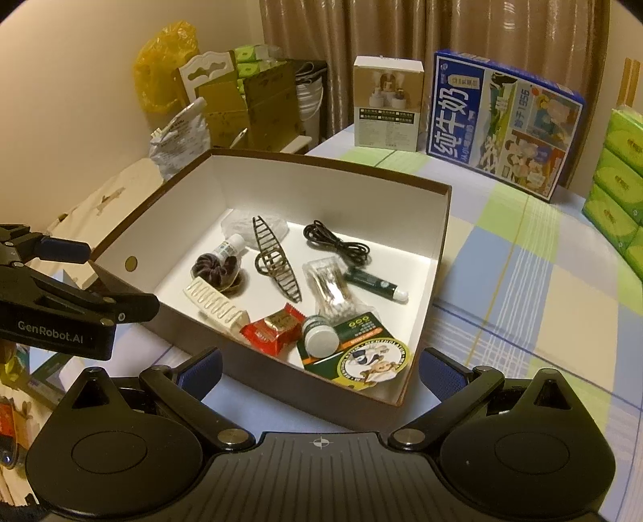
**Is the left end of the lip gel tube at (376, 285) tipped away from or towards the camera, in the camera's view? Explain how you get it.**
Ends: left (345, 272); right (407, 299)
Axis, right to left (right, down, forward): [-0.81, -0.35, 0.47]
Result: away

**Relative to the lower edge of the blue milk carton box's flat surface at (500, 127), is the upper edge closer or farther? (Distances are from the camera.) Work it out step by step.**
Normal (right, down, forward): [-0.56, 0.65, -0.51]
Result: closer

